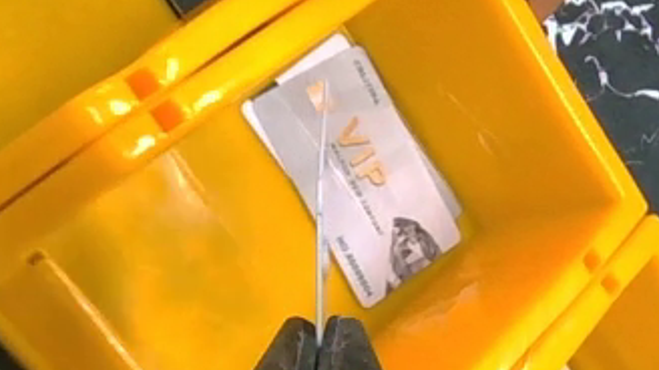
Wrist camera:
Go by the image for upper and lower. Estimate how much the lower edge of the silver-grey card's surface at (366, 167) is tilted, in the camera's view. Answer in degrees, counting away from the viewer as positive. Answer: -12
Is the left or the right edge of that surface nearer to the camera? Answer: the left edge
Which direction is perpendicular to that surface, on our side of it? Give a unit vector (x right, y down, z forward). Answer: (0.48, -0.16, -0.86)
